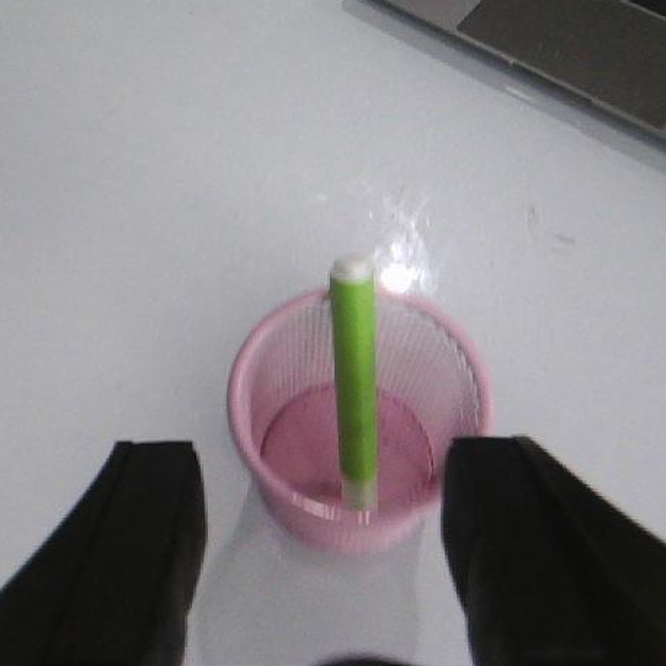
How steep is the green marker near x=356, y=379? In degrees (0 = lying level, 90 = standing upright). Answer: 63°
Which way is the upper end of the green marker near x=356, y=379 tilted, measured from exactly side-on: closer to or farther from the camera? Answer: closer
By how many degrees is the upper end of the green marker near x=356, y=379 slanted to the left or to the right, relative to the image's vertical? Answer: left by 2°
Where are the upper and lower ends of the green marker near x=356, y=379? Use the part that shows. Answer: x=352, y=255 and x=360, y=509
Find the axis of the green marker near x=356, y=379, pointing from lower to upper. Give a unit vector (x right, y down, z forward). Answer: x=-0.04, y=-0.78, z=-0.62
